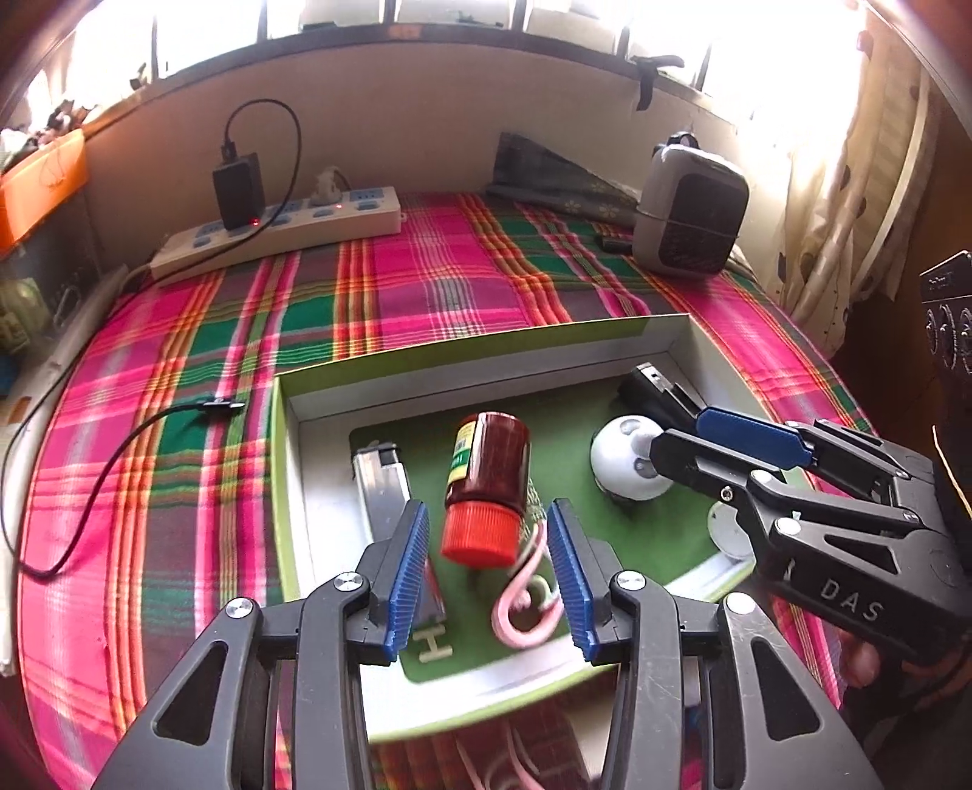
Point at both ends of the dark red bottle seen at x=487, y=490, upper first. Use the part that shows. x=497, y=412 and x=477, y=568
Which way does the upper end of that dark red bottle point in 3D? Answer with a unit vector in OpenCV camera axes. x=0.12, y=-0.79, z=0.60
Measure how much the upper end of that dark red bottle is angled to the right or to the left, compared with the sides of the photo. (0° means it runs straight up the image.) 7 deg right.
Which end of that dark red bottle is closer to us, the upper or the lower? Lower.
